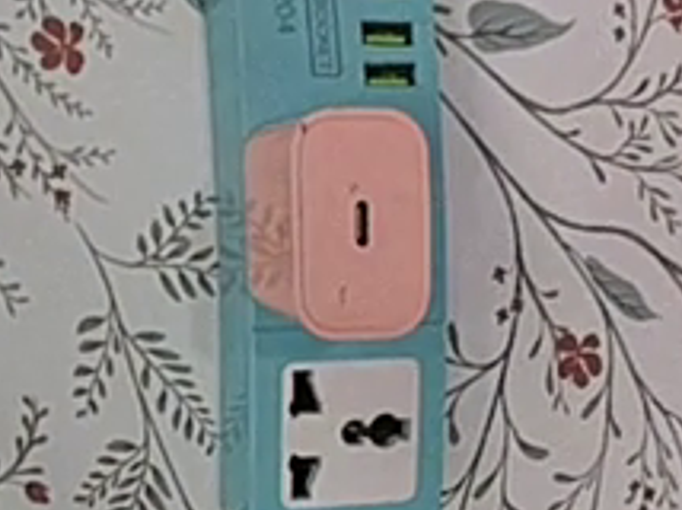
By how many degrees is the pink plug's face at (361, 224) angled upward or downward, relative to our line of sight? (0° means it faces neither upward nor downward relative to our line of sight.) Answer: 1 degree down
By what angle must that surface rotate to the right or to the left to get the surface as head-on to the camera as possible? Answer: turn it 18 degrees left
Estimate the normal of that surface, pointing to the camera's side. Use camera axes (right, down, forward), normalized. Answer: [0.30, 0.05, -0.95]
